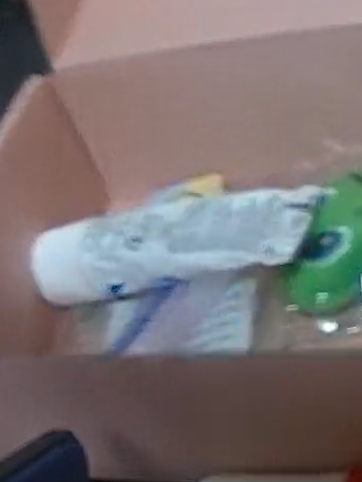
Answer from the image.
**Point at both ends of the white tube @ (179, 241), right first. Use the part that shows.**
(328, 212) and (31, 272)

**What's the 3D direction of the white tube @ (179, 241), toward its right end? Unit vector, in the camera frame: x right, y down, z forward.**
(0.95, -0.19, -0.26)

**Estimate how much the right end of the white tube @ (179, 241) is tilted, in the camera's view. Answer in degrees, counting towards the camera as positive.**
16

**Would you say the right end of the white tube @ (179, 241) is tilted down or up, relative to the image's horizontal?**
Up.

